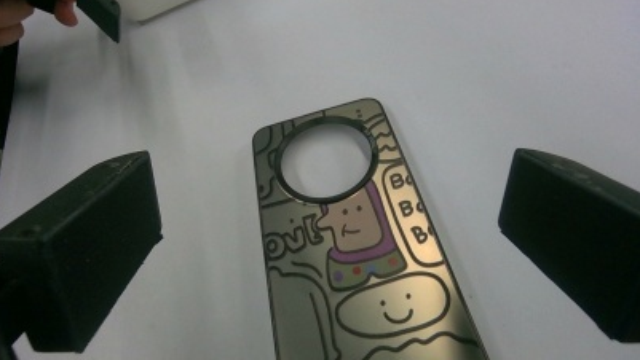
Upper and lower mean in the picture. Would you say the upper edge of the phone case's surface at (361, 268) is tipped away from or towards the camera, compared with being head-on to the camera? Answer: away from the camera
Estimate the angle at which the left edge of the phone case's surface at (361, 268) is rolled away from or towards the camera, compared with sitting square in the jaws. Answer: 13° away from the camera
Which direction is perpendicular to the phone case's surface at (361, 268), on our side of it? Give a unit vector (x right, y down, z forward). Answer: x=-0.19, y=-0.50, z=-0.85
